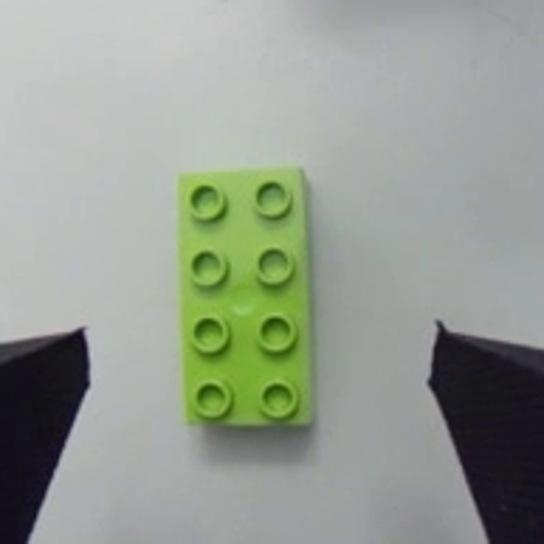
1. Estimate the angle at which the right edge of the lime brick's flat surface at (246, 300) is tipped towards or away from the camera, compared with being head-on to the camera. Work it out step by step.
Normal (right, down, forward): x=-0.08, y=-0.02, z=-1.00
Result: towards by 7°
